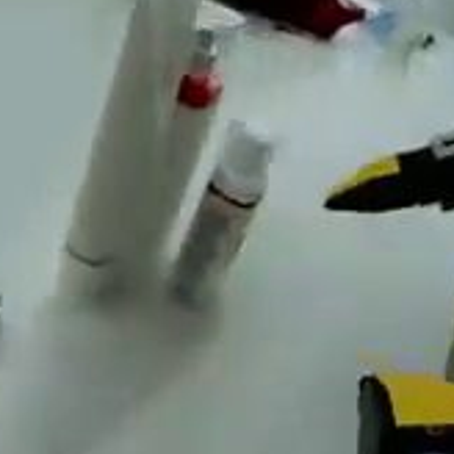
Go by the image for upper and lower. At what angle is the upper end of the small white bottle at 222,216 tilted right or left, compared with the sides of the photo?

right by 23 degrees

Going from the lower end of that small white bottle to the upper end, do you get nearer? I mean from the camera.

yes

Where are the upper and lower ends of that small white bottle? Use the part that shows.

257,129 and 185,301

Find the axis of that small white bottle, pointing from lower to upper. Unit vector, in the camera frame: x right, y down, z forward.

(0.34, -0.79, -0.51)

